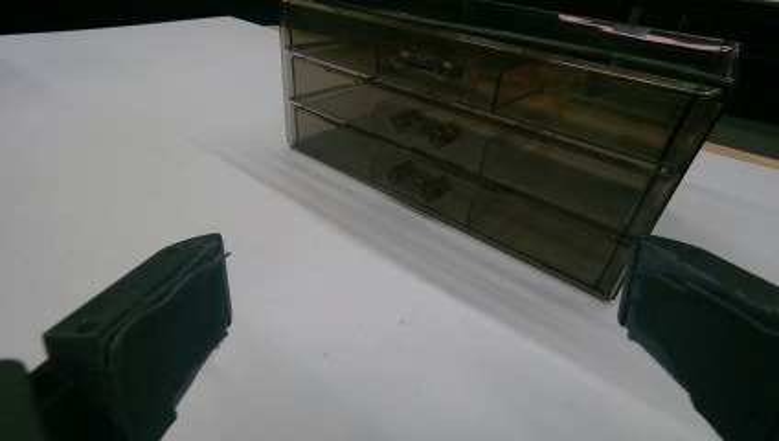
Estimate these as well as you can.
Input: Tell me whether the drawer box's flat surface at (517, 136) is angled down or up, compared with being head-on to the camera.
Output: Down
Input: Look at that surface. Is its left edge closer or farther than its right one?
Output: Farther
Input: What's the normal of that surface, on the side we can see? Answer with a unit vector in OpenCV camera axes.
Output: (-0.61, 0.41, -0.68)
